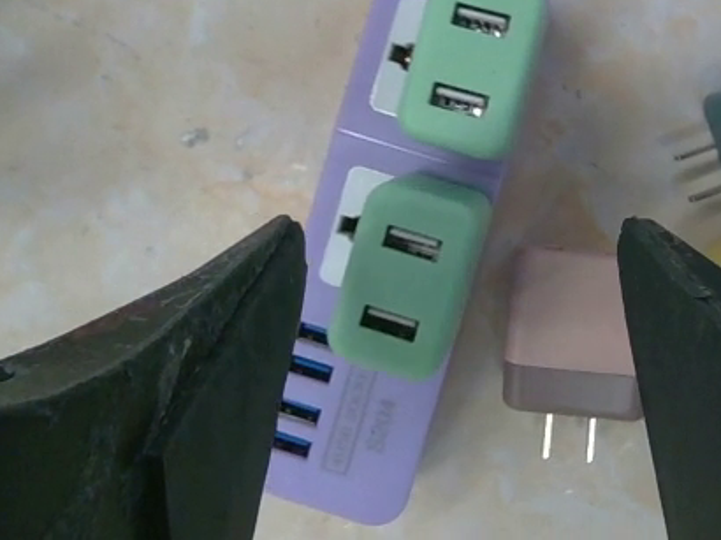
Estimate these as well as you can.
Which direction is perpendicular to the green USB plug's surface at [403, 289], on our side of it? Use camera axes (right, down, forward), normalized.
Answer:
x=-0.26, y=0.16, z=-0.95
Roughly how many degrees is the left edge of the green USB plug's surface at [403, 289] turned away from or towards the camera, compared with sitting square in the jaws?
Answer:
Away from the camera by 6 degrees.
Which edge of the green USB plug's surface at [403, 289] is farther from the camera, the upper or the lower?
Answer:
The lower edge.
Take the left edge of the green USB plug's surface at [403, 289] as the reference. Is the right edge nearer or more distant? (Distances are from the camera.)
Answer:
Nearer.
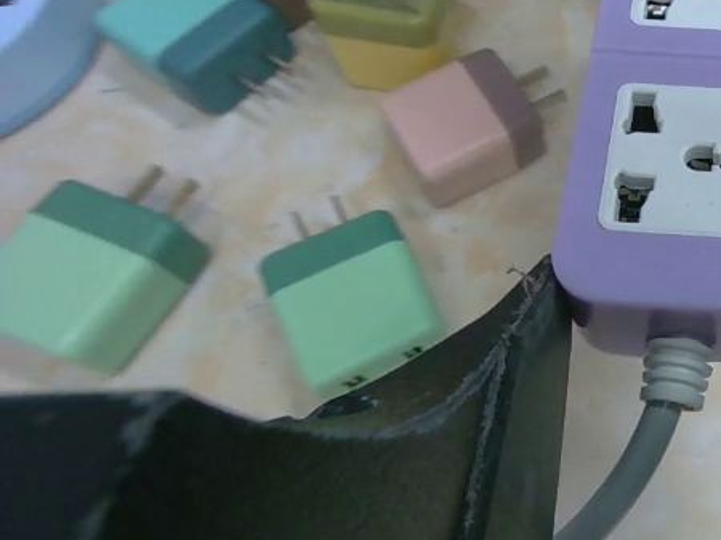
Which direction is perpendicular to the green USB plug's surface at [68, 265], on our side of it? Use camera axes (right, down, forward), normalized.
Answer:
x=-0.24, y=-0.32, z=-0.92
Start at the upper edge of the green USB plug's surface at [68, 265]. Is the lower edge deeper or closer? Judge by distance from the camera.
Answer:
Closer.
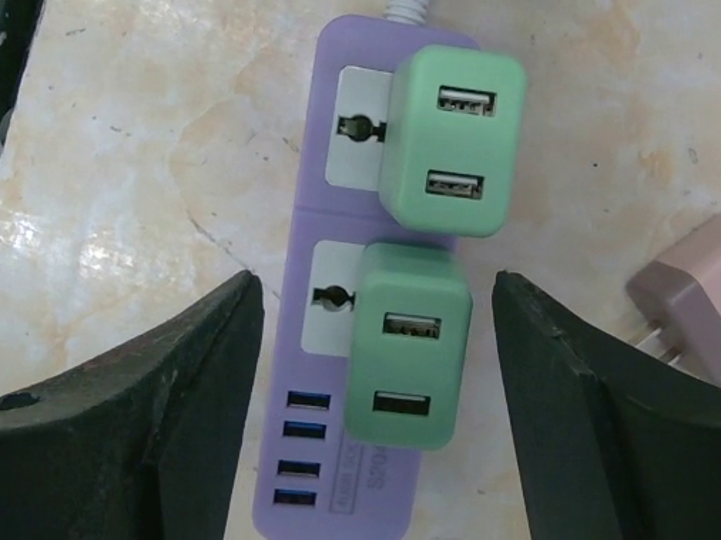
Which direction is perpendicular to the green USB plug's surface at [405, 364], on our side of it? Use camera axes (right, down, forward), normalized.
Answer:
x=-0.04, y=0.21, z=-0.98
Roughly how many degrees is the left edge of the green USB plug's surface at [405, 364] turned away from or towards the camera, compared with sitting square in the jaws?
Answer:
0 degrees.
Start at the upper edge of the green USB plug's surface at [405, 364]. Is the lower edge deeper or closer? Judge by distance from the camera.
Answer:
Deeper.
